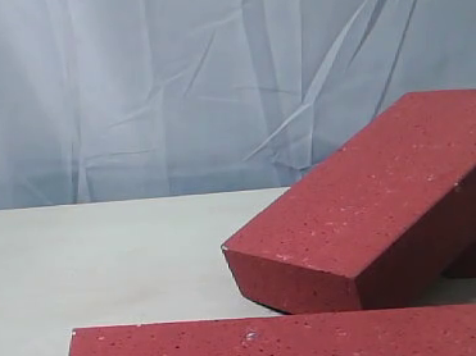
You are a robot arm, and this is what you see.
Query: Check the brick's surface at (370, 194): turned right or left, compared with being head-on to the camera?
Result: Left.
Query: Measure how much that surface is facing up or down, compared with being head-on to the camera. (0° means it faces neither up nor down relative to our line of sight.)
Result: 58 deg up.
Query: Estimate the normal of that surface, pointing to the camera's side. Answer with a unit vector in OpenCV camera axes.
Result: (-0.29, -0.85, -0.45)
